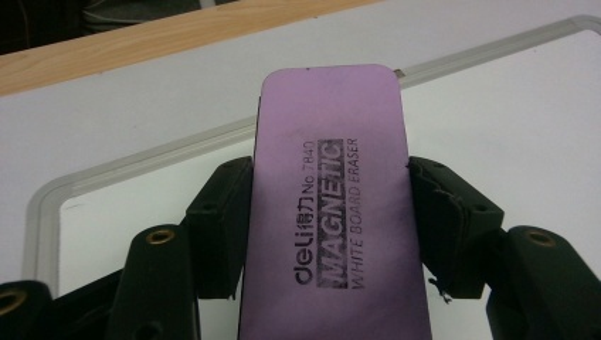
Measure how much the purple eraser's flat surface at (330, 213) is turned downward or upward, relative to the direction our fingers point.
42° upward
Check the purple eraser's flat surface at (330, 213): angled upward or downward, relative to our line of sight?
upward
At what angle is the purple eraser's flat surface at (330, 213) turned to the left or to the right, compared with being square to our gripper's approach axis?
4° to the left
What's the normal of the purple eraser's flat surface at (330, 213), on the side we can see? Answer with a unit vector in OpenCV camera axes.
x=-0.05, y=-0.41, z=-0.91
